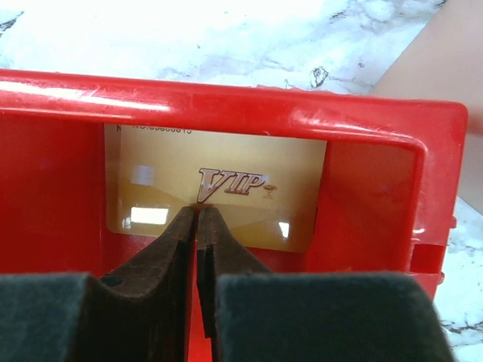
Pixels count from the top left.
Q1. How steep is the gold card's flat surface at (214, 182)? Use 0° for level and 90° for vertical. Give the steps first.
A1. Normal (right, down, forward): (0.01, 0.28, -0.96)
Up: (0.01, 0.23, -0.97)
Result: 3 degrees

